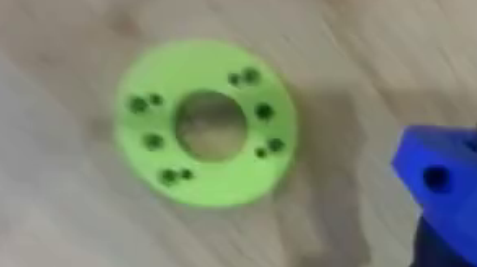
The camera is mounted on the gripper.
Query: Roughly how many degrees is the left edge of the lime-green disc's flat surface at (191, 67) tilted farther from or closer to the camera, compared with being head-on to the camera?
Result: 5° farther from the camera
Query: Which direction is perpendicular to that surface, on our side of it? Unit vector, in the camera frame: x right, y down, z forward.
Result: [-0.02, 0.05, -1.00]
